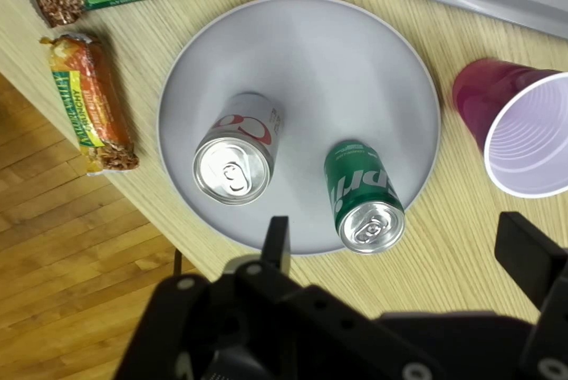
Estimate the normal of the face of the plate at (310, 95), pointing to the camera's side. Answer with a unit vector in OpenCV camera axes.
x=-0.04, y=0.51, z=-0.86
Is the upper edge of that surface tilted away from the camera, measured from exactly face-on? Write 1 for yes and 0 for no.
0
